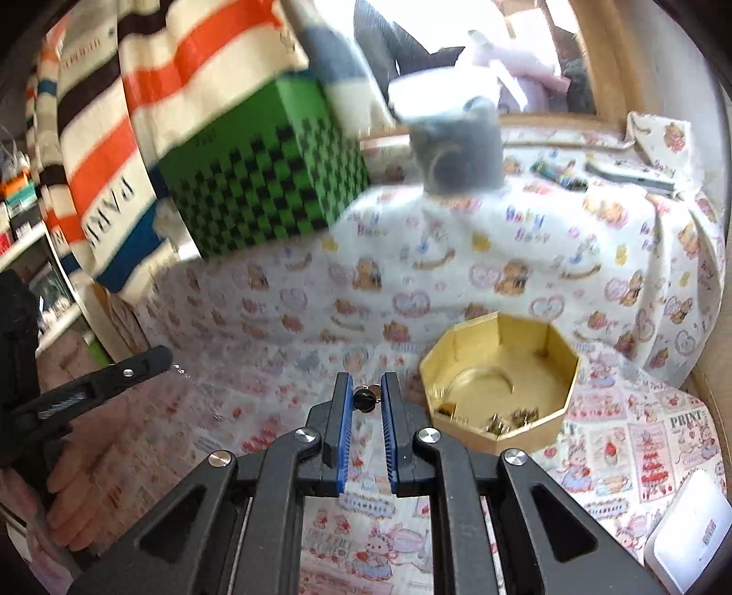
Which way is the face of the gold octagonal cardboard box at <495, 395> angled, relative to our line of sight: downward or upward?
Up

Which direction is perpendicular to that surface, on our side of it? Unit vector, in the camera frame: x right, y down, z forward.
x=-0.30, y=-0.83, z=-0.48

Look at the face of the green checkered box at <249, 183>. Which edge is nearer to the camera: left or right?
Right

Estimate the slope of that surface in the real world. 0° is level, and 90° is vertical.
87°

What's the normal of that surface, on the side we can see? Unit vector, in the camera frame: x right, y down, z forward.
x=-0.26, y=0.62, z=-0.74

